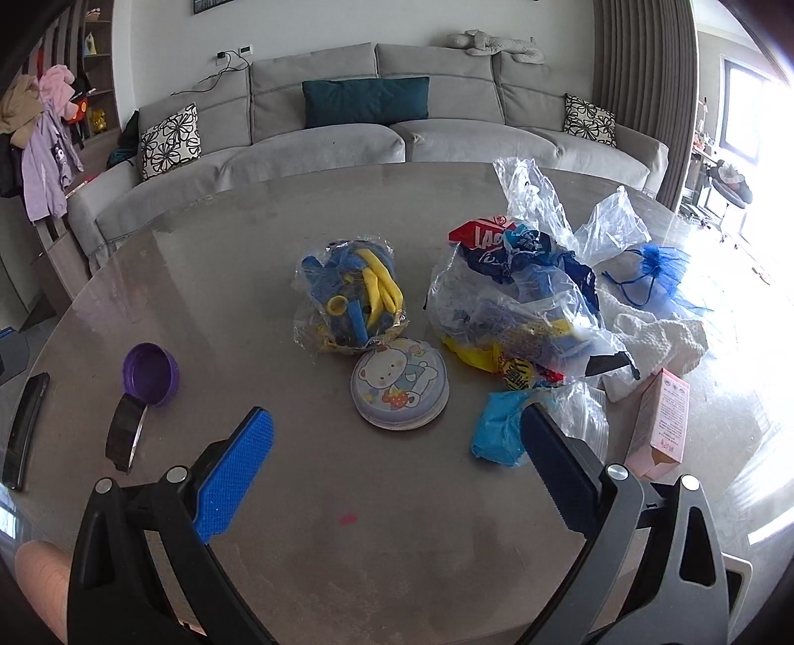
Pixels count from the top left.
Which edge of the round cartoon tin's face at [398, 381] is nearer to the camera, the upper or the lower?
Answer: the lower edge
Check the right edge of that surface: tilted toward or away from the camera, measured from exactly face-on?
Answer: toward the camera
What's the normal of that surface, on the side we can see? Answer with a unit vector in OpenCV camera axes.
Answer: x=-0.19, y=-0.64, z=-0.74
